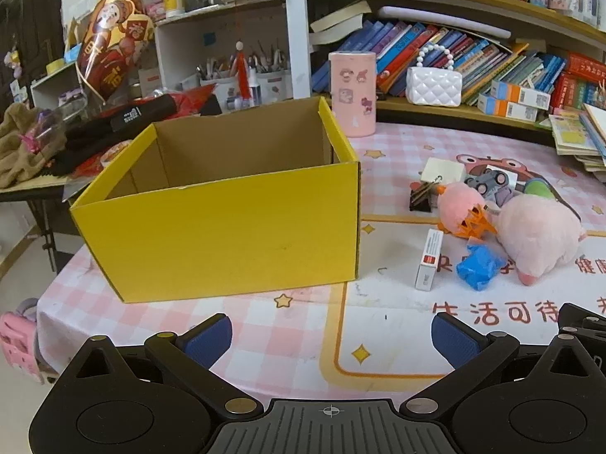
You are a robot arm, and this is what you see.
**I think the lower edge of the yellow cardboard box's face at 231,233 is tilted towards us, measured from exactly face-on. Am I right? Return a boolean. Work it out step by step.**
Normal (right, down, forward): [0.07, 0.60, -0.80]
Result: False

